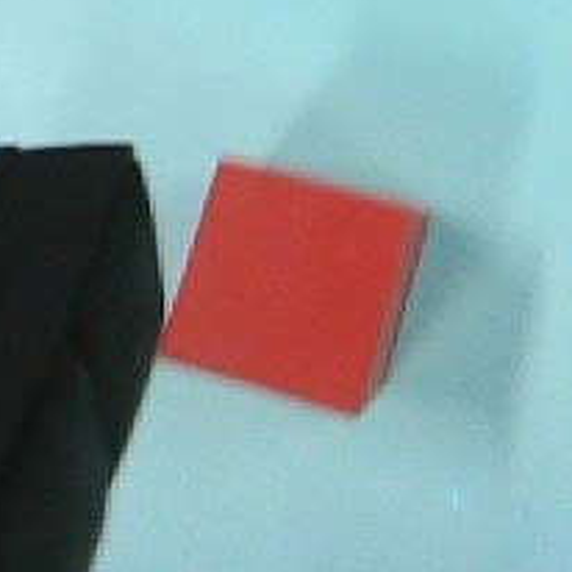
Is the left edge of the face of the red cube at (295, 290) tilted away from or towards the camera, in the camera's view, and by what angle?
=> away by 9°
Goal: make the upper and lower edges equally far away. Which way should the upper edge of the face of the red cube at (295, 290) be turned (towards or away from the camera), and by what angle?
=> 0°
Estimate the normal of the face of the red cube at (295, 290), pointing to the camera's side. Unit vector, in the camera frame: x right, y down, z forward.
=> (-0.17, -0.01, -0.99)
